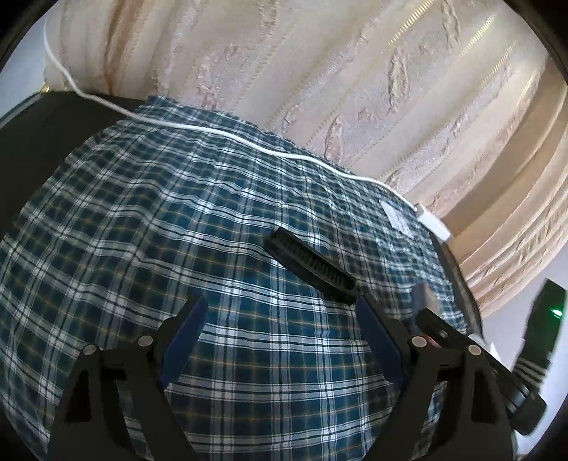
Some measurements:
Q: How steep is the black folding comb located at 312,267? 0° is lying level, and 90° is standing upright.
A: 1 deg.
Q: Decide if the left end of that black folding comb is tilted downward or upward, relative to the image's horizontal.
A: Up.
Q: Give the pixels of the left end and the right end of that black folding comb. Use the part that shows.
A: 269,235 and 356,299
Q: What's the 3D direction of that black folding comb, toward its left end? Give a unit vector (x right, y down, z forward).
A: (-0.80, -0.60, 0.00)
